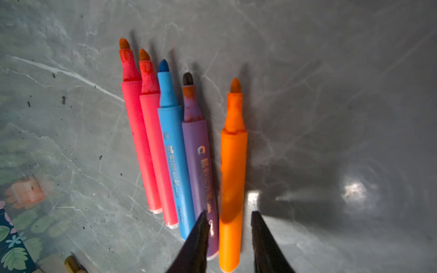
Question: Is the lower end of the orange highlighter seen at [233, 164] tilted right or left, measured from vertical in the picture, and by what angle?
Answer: 2 degrees left

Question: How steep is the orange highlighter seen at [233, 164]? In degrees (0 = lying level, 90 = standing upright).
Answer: 3 degrees

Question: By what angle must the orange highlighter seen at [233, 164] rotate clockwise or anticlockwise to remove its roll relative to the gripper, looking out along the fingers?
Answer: turn it 2 degrees anticlockwise

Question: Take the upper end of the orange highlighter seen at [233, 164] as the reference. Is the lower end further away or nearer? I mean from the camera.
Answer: further away

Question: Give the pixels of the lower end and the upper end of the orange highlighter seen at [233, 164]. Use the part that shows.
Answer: [229, 272] and [237, 78]

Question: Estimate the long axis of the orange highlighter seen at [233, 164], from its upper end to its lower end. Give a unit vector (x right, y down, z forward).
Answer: (-0.01, 0.96, 0.27)

